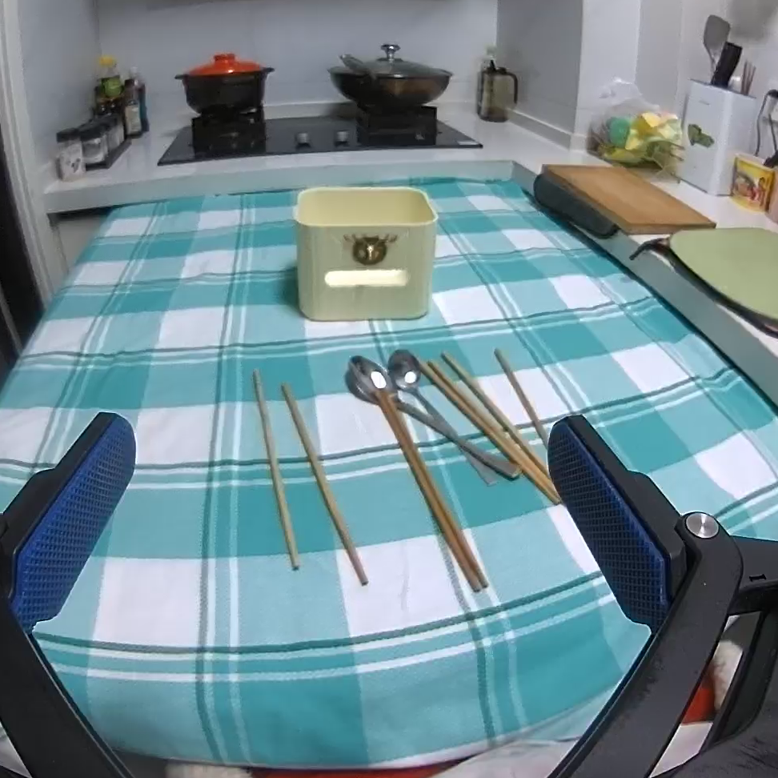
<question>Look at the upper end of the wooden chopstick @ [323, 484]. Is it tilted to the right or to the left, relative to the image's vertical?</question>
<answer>left</answer>
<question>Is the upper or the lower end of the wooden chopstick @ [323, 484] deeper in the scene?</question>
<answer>upper</answer>
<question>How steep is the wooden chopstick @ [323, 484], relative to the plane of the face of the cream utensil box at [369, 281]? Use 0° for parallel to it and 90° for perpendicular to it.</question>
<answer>73°</answer>
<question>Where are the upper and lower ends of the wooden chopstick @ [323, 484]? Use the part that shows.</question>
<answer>[284, 382] and [365, 584]</answer>
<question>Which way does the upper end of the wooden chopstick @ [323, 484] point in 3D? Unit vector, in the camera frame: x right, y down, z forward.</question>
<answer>x=-0.39, y=-0.61, z=0.69</answer>
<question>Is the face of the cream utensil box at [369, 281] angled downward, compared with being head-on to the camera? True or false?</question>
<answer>true</answer>
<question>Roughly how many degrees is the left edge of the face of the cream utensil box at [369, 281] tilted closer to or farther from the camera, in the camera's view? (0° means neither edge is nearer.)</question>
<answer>closer by 5°</answer>
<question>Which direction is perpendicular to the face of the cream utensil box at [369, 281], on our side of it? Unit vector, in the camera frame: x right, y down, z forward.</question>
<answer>x=0.11, y=0.67, z=-0.73</answer>
